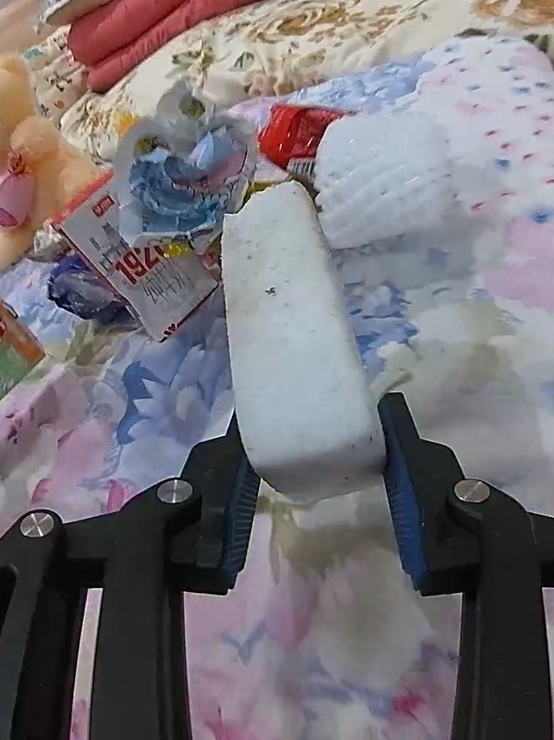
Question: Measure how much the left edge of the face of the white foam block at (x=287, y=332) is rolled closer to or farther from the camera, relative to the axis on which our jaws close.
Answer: 14° farther from the camera.

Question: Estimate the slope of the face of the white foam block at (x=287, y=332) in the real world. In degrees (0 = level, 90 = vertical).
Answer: 14°.

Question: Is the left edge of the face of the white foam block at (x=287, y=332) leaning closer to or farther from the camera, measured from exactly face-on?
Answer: Farther from the camera.

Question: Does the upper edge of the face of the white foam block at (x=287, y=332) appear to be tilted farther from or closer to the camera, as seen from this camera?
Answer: Farther from the camera.

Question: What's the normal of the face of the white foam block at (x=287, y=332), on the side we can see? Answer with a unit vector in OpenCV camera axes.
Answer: x=-0.30, y=-0.41, z=-0.86

